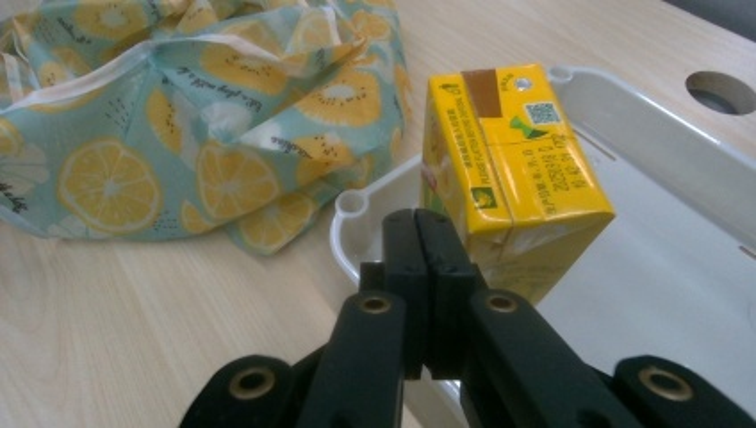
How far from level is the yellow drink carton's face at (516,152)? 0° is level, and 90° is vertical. 4 degrees
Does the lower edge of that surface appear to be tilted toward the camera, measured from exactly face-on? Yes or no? Yes
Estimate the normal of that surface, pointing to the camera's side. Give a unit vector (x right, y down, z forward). (-0.07, -0.51, -0.86)
